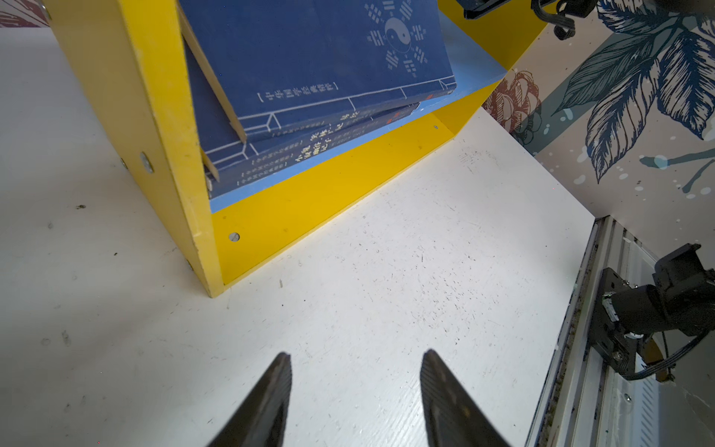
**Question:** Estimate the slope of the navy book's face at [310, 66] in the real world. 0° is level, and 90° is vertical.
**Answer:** 26°

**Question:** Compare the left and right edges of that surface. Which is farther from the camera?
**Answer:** the right edge

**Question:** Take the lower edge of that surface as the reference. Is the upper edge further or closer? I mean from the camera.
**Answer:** further

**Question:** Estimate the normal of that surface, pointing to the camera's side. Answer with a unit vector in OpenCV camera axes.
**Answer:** x=0.61, y=-0.13, z=-0.78

